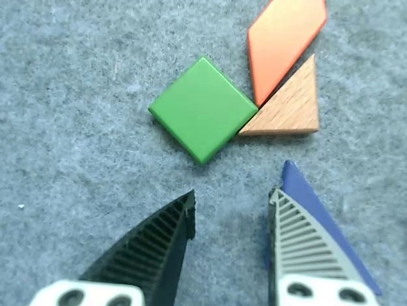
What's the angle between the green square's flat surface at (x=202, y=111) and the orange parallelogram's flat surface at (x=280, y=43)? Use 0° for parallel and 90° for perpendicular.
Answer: 3°
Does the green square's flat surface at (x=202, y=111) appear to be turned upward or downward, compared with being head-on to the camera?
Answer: upward
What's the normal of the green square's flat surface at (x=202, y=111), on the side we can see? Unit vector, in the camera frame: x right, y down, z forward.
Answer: (-0.06, -0.11, -0.99)
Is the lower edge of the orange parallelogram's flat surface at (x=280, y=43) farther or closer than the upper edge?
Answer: closer
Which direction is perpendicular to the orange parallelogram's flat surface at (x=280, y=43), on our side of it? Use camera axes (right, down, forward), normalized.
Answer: (-0.08, -0.07, -0.99)
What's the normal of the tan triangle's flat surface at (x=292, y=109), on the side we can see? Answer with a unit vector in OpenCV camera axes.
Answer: (-0.04, -0.12, -0.99)
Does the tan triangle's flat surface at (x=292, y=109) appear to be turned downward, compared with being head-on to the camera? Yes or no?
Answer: no
